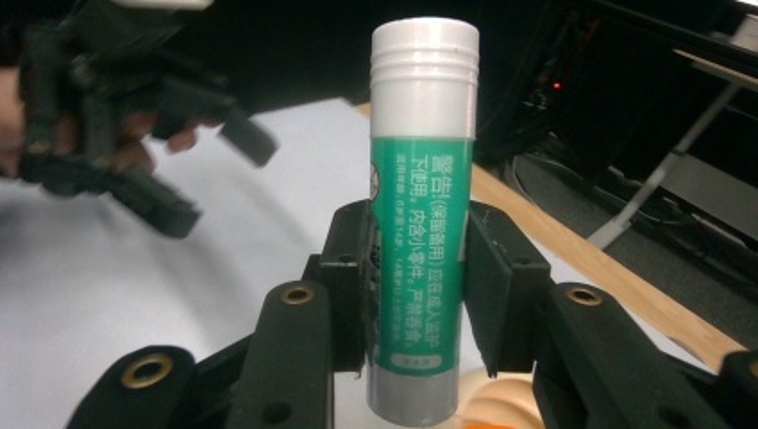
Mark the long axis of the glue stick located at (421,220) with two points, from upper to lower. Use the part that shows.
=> (427,18) and (413,425)
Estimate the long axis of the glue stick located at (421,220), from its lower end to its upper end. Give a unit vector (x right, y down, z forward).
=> [0.02, -0.99, -0.12]
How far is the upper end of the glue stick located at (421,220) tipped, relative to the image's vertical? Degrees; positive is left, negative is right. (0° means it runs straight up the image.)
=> -2
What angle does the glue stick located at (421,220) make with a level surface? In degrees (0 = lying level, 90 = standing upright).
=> 53°
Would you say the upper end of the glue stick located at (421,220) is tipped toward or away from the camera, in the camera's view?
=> toward
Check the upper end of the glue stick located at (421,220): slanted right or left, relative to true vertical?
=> left
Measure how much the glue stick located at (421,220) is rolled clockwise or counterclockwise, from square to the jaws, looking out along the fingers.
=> 1° clockwise
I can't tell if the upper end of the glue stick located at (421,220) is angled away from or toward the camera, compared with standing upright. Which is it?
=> away
